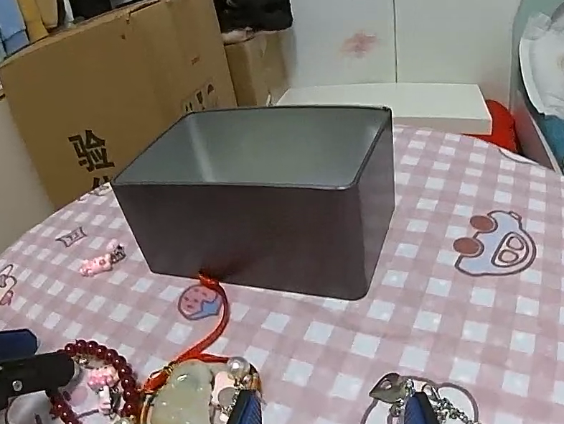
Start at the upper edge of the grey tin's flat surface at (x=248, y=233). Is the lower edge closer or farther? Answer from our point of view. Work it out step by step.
Normal (right, down, forward): [-0.36, 0.57, -0.74]
Result: Farther.
